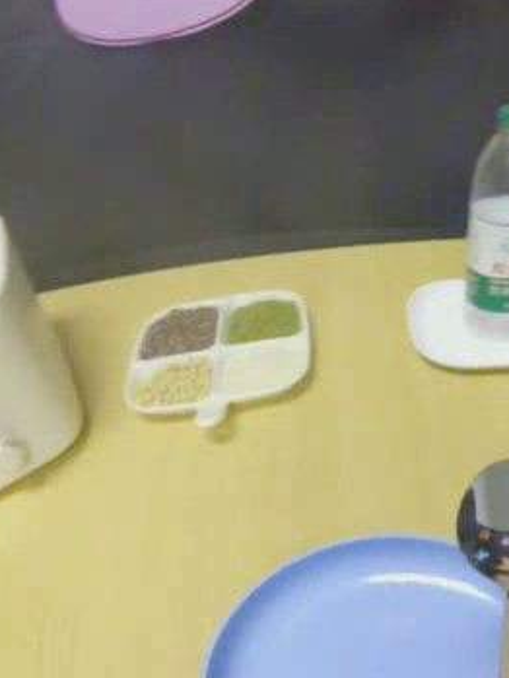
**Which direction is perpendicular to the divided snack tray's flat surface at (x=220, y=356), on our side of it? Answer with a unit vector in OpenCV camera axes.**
(-0.14, -0.79, -0.60)

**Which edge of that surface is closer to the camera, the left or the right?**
Right

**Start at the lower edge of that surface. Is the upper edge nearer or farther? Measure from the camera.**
Farther

